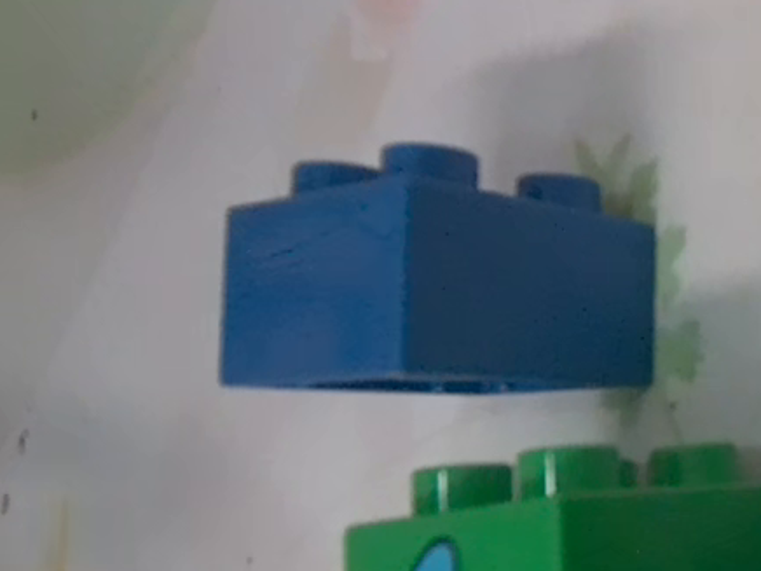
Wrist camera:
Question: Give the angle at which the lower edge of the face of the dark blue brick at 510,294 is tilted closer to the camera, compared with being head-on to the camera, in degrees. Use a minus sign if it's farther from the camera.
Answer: 5

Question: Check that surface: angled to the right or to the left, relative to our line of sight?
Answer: To the right.

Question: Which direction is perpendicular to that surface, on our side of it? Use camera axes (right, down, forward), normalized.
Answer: [0.41, -0.09, -0.91]

